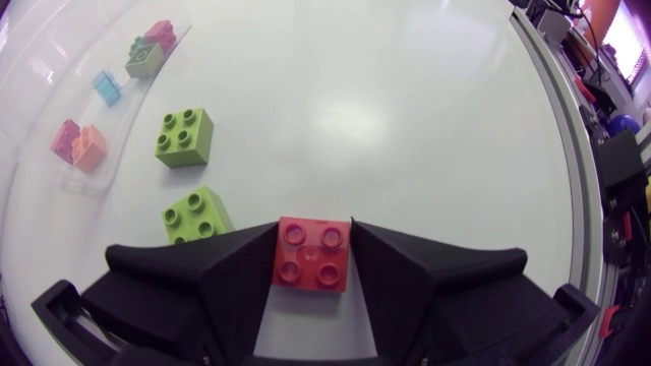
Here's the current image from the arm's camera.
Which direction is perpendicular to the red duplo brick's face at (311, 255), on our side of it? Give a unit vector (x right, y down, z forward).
x=0.01, y=-0.27, z=-0.96
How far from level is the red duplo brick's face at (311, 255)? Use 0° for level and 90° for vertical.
6 deg.
